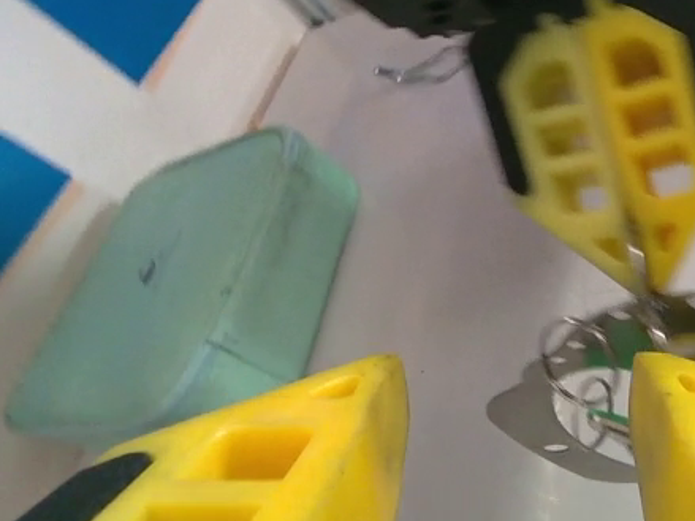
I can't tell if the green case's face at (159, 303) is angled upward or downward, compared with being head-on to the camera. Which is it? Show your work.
Normal (right, down, forward): [-0.64, -0.48, -0.60]
Result: up
